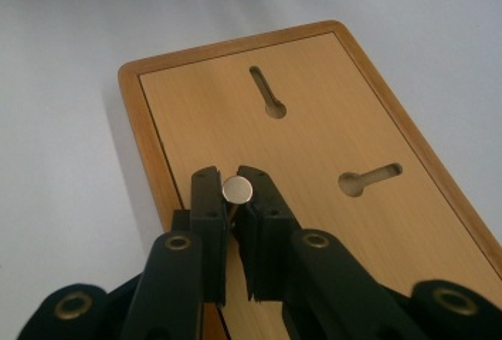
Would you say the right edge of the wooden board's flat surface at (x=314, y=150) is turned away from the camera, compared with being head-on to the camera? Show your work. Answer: Normal (right, down, forward): (0.22, -0.36, -0.91)
Result: yes
